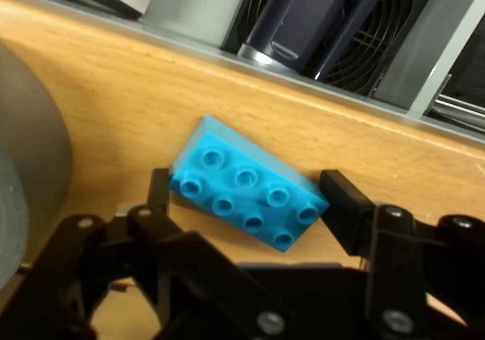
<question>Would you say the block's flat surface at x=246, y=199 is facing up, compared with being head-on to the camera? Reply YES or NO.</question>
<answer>NO</answer>
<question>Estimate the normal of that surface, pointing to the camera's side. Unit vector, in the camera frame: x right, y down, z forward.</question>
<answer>x=0.10, y=0.39, z=-0.91</answer>
